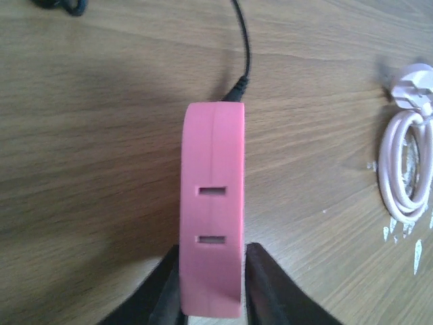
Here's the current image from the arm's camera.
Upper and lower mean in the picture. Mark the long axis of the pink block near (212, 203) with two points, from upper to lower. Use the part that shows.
(216, 101) and (208, 317)
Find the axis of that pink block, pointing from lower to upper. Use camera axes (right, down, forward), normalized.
[0.03, -1.00, 0.07]
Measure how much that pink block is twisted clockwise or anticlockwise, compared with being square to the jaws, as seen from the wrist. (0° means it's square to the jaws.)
clockwise by 3 degrees
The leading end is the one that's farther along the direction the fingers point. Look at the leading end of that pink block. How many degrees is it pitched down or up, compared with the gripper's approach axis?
up by 61 degrees
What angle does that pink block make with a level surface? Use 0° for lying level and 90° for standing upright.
2 degrees
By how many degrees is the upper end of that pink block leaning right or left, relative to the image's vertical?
right by 2 degrees
